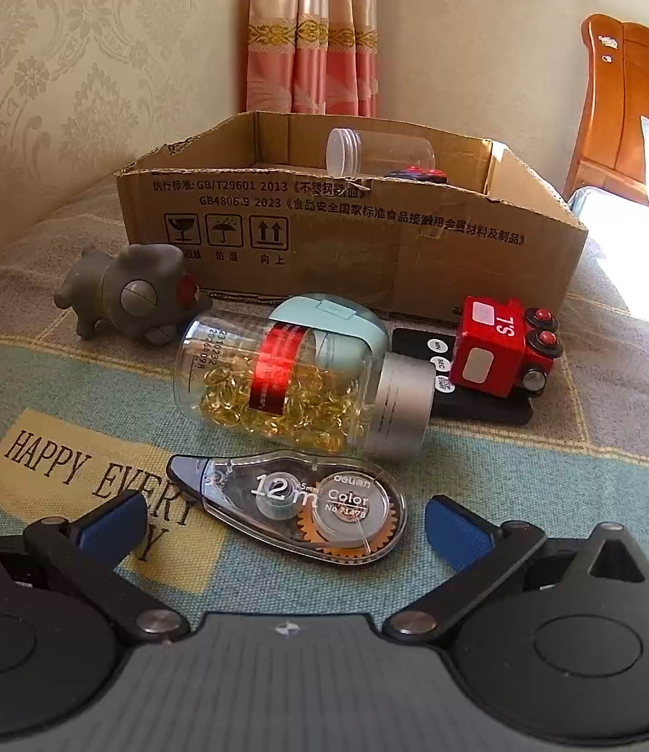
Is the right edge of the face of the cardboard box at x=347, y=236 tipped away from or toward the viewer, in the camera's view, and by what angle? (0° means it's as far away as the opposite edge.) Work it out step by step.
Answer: Normal (right, down, forward): [-0.15, 0.67, -0.72]
Result: Toward by 6°
